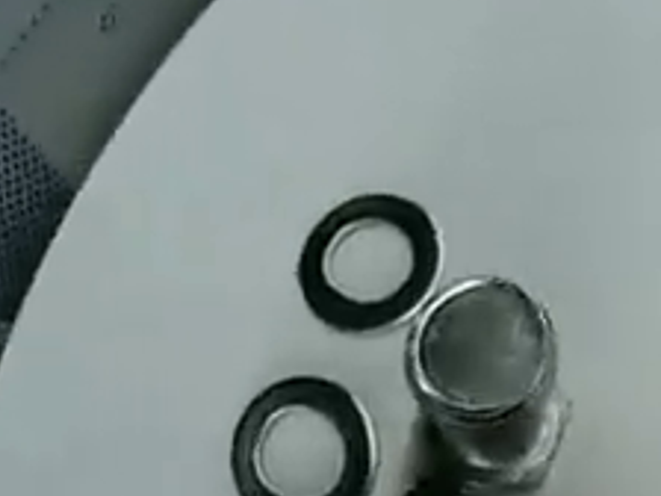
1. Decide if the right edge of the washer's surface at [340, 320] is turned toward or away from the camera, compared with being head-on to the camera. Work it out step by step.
Normal (right, down, forward): x=-0.28, y=-0.43, z=-0.86
Result: toward the camera
